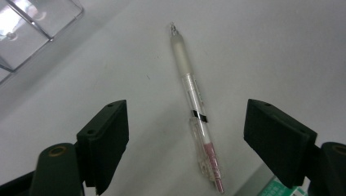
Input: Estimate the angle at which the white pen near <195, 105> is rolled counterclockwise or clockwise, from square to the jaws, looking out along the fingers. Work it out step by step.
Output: Ends: upper <174, 22>; lower <216, 194>
Axis, lower to upper (right, down, forward): x=-0.21, y=-0.95, z=0.22
Fingers: x=0.00, y=-0.32, z=0.95
Result: Counterclockwise by 15°.
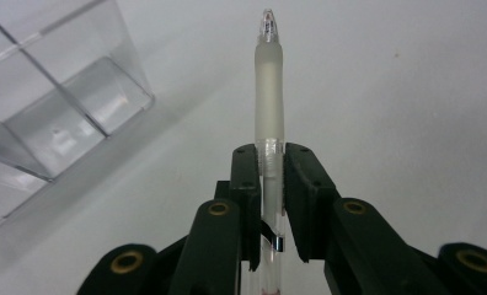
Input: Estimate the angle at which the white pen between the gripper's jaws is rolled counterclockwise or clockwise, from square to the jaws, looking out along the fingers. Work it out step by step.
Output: Ends: upper <267, 10>; lower <273, 294>
Axis, lower to upper (right, down, forward): x=-0.01, y=-1.00, z=0.06
Fingers: x=0.02, y=-0.32, z=0.95
Result: Counterclockwise by 1°.
